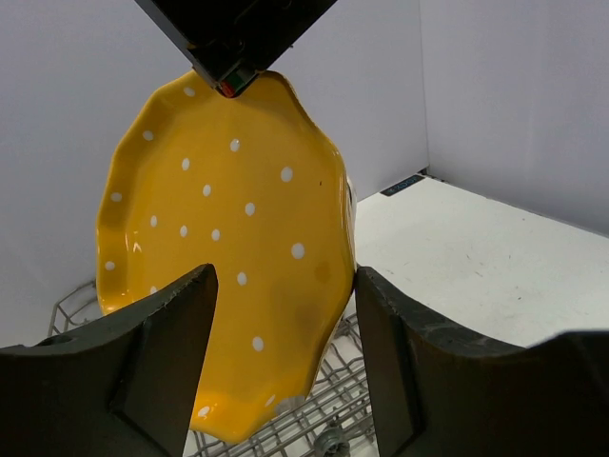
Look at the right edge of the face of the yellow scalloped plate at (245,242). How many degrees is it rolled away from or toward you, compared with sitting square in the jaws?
toward by 33°

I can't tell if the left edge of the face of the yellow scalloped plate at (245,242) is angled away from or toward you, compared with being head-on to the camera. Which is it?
away

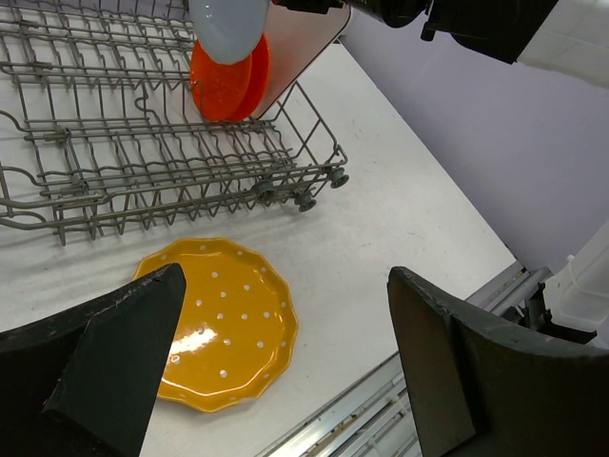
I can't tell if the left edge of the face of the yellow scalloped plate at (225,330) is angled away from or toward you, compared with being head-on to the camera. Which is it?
toward

